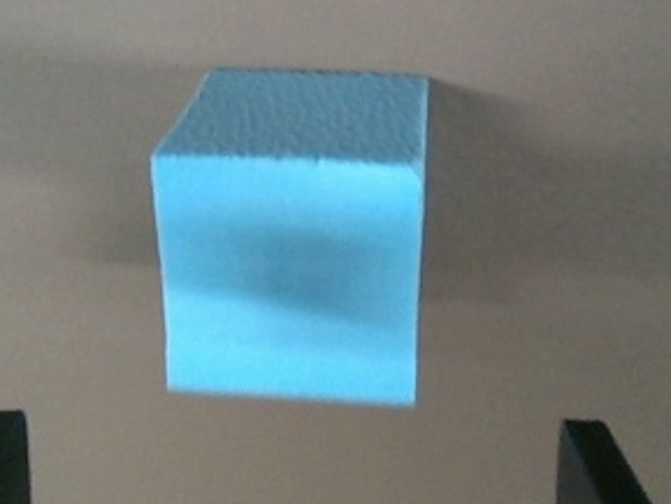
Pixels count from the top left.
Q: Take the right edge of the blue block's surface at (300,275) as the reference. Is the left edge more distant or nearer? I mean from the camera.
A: more distant
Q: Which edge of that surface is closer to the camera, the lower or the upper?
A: upper
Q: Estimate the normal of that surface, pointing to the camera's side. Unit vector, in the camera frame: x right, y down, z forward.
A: [-0.09, 0.47, -0.88]
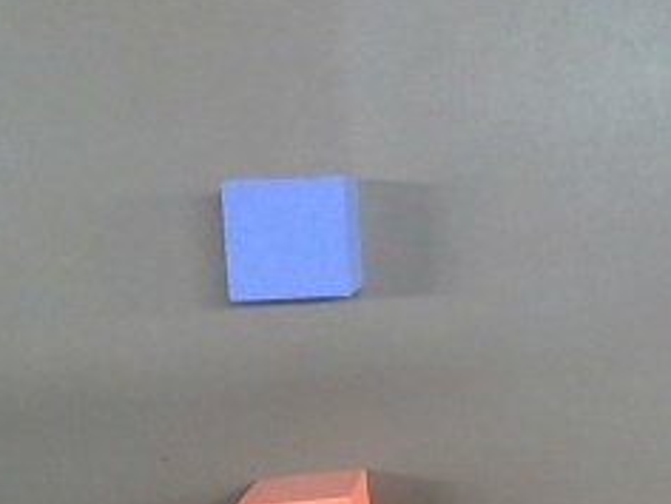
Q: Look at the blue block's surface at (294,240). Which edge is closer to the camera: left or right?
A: right
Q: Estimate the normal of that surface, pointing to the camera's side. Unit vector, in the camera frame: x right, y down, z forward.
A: [-0.15, 0.09, -0.98]
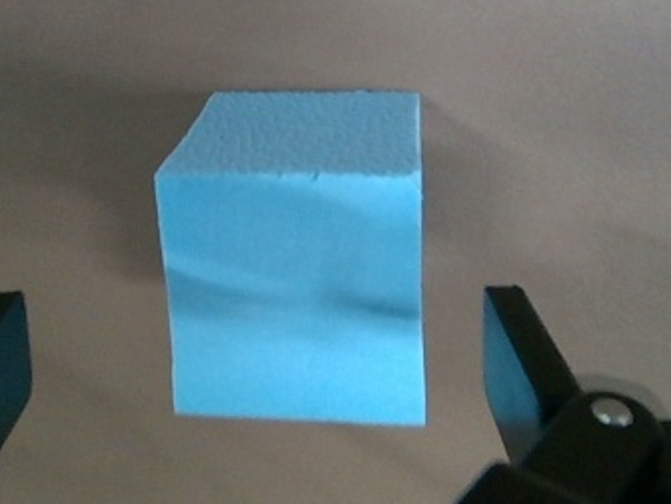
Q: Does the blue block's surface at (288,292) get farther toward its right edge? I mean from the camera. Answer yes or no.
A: no
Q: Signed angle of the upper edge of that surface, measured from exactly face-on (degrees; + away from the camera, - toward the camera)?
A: -30
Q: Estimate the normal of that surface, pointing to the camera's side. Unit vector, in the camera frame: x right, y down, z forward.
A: [-0.09, 0.45, -0.89]
